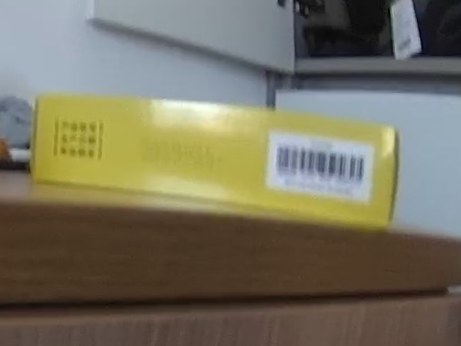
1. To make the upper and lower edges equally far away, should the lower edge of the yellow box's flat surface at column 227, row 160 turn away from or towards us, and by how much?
turn it 5° away from us
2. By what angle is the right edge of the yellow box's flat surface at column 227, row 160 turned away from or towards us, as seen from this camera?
6° towards
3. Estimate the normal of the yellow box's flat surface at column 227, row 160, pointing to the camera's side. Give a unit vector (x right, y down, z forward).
x=-0.09, y=-0.07, z=-0.99
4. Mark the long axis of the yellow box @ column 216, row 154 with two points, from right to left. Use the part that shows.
column 396, row 183 and column 32, row 136
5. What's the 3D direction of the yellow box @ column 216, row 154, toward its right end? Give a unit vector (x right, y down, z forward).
x=0.99, y=0.11, z=-0.10
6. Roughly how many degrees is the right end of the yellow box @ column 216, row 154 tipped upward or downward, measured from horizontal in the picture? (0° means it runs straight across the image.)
7° down
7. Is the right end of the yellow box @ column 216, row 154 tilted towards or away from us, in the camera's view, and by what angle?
8° towards
